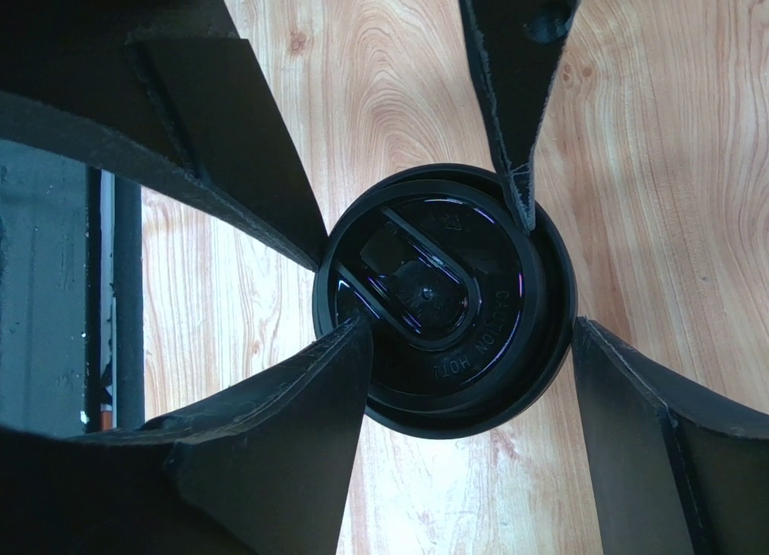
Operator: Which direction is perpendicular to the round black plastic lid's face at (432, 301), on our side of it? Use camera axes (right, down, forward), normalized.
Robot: [-0.35, -0.10, -0.93]
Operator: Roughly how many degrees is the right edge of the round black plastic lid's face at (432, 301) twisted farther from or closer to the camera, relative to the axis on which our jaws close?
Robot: closer by 10 degrees
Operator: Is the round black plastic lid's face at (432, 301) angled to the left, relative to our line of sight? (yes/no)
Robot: yes
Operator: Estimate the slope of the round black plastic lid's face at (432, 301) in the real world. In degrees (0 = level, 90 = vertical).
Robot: 4 degrees
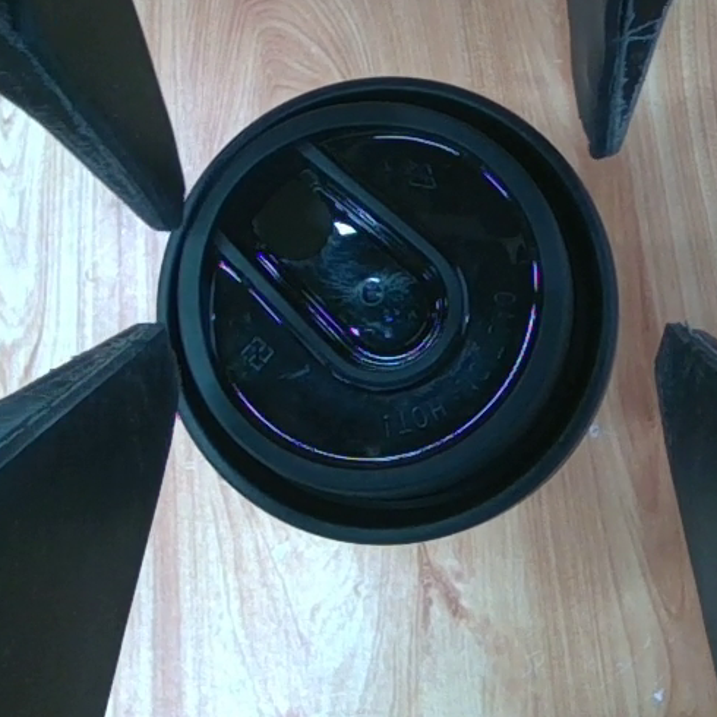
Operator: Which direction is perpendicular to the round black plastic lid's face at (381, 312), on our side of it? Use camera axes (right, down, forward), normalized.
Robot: [-0.17, -0.06, -0.98]
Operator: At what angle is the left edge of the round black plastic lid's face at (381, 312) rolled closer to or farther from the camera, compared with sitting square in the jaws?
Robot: farther by 5 degrees
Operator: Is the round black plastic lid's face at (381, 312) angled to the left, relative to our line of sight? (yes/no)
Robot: yes
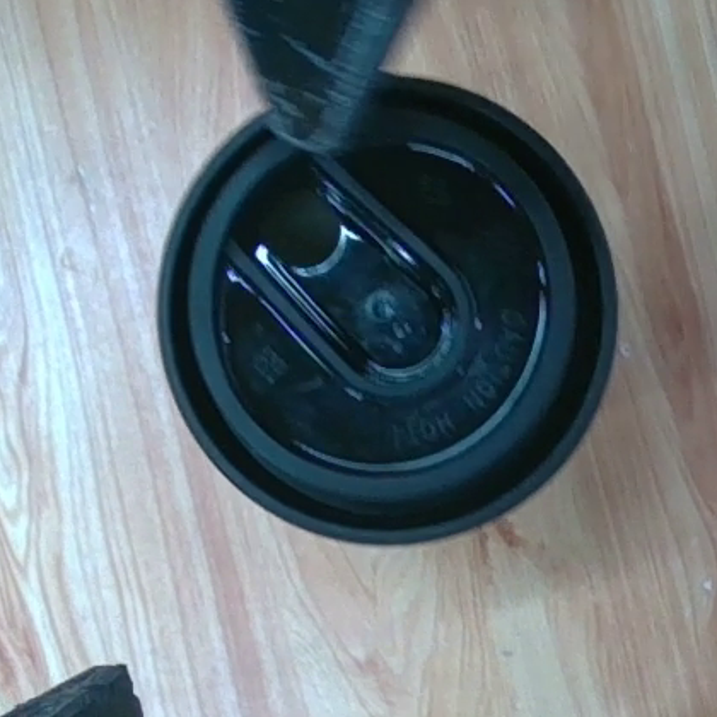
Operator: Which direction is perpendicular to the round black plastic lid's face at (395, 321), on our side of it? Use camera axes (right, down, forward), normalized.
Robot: [-0.10, -0.07, -0.99]
